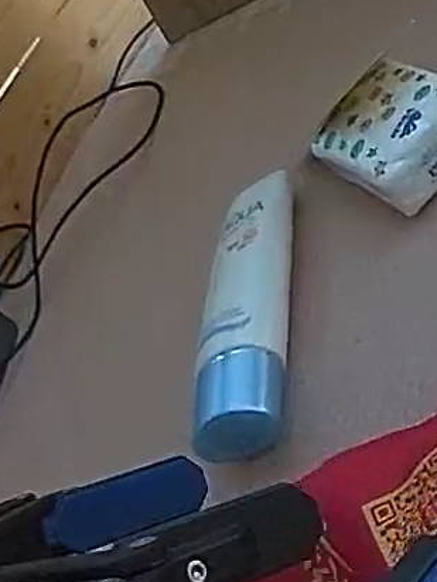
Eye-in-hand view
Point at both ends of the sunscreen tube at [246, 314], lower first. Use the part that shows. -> [241, 464] and [262, 166]
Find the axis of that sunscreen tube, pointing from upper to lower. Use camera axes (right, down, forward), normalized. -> (-0.09, 0.72, -0.68)
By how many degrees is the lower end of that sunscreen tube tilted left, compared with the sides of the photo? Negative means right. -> 4
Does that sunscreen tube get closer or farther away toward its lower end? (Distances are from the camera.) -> closer
